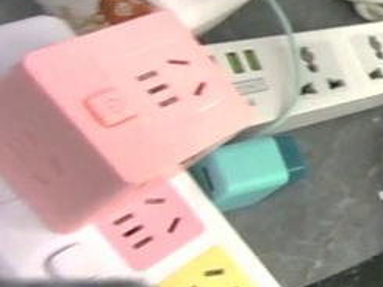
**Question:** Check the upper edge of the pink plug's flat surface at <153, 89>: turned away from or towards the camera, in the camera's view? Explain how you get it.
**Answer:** Normal (right, down, forward): [0.41, -0.35, -0.84]
Result: Away

